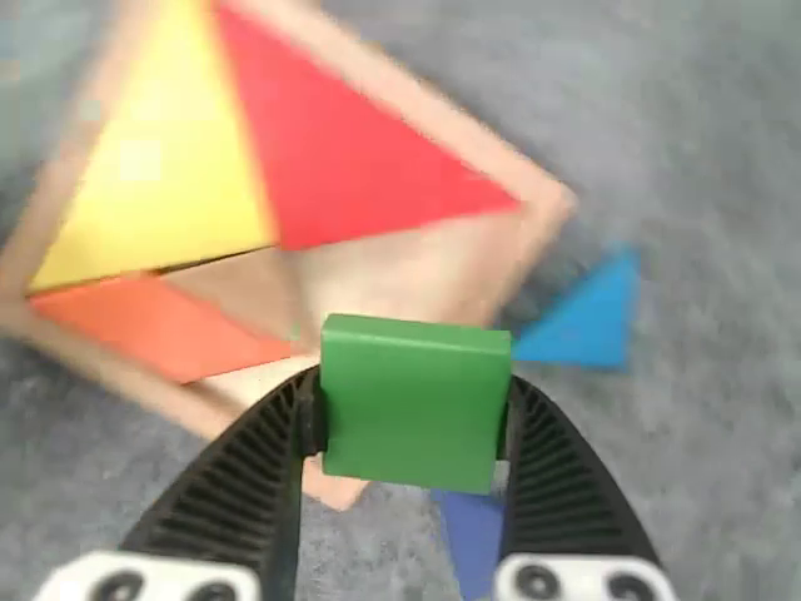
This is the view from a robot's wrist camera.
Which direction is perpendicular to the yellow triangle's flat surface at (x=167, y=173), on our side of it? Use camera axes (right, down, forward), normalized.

x=0.00, y=0.26, z=-0.97

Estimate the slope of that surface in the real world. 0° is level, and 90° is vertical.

2 degrees

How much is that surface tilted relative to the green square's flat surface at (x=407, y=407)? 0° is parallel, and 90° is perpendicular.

10 degrees

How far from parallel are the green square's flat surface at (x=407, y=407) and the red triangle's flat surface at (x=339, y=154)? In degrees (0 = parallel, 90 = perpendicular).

12 degrees

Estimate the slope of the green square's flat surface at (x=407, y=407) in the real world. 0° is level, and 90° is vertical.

12 degrees

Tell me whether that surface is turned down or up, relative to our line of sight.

down

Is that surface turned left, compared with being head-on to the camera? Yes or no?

yes

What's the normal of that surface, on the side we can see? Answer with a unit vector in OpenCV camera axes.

x=-0.14, y=0.36, z=-0.92

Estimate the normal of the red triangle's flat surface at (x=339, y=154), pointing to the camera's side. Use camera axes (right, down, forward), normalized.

x=0.04, y=0.25, z=-0.97

